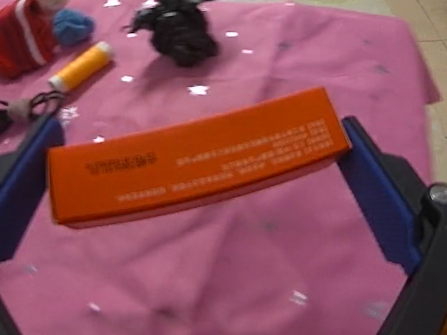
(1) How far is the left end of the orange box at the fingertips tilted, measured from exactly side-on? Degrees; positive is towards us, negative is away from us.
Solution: 3
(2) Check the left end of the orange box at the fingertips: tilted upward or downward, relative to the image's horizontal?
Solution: down
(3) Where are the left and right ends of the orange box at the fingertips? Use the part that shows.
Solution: (48, 195) and (341, 119)
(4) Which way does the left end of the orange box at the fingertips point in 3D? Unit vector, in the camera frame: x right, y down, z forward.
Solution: [-0.95, 0.28, -0.12]
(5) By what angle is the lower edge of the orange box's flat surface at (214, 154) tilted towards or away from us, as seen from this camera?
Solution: 15 degrees towards
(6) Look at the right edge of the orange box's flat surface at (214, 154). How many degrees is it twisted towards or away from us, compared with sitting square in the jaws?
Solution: 1 degree towards
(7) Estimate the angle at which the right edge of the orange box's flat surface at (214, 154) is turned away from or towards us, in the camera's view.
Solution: 1 degree away
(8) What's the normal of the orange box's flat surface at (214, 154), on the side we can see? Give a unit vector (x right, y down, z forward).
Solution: [0.04, -0.22, -0.97]
